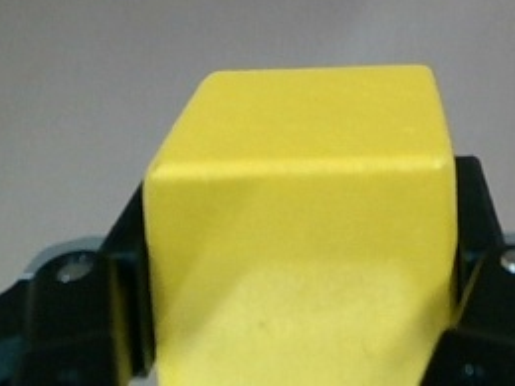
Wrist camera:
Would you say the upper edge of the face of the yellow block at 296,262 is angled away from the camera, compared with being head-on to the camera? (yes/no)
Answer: No.
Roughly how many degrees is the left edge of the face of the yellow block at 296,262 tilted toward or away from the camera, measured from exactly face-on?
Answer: Away by 5 deg.
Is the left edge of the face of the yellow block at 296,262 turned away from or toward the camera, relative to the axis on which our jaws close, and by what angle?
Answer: 0 deg.
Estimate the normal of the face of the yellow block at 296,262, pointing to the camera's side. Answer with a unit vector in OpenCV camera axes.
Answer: (-0.13, 0.40, -0.91)
